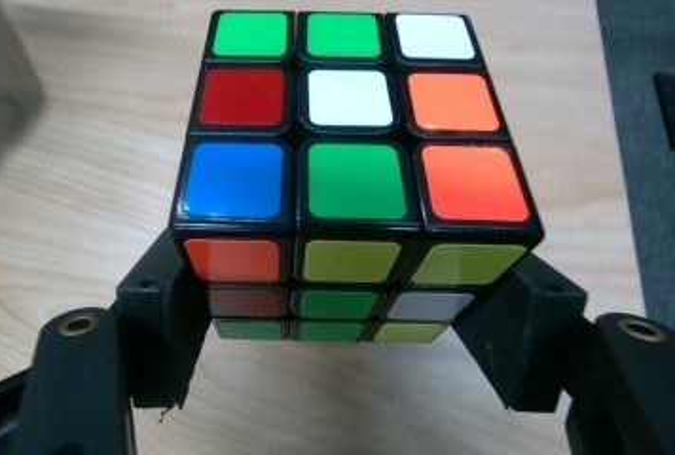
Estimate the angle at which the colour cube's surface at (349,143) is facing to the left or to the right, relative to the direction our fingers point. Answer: Left by 2°.
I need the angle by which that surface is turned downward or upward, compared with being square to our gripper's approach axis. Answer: Up by 42°.
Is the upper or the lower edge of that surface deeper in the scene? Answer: Upper.
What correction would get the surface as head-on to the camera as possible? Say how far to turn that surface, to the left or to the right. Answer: Turn it left by 8°.
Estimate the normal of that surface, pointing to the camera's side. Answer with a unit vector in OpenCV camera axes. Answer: [0.09, -0.43, -0.90]
